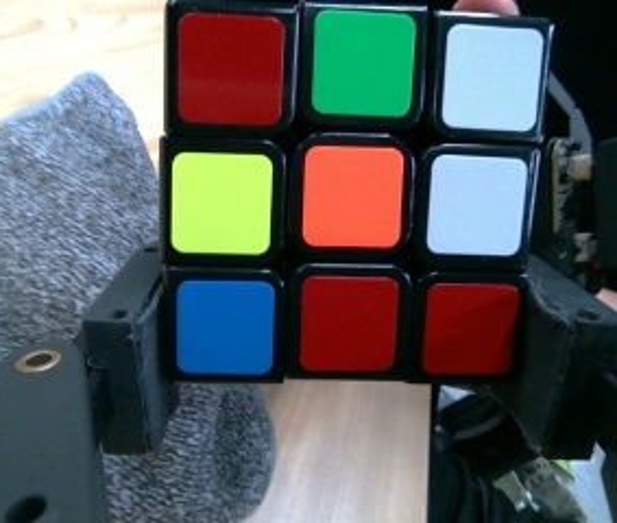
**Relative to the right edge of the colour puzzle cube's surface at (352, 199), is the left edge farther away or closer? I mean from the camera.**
closer

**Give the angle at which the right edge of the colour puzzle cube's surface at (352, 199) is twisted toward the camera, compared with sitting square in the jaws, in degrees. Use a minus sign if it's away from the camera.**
-1

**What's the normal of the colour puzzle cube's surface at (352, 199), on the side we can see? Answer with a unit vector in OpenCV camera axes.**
(0.08, 0.17, -0.98)

